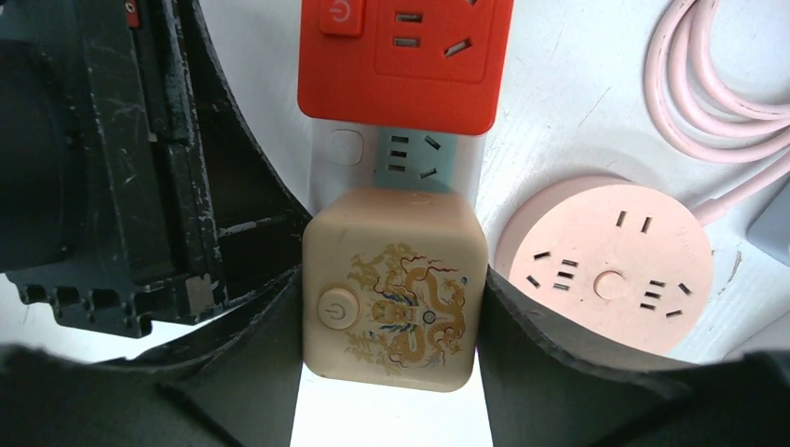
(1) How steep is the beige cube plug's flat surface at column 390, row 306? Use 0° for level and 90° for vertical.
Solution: 3°
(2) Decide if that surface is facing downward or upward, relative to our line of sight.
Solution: Down
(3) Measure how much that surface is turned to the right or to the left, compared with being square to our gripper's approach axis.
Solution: Left by 4°
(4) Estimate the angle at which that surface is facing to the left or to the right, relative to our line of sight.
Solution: Left by 5°
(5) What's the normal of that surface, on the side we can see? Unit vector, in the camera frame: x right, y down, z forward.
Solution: [-0.07, 0.21, -0.98]
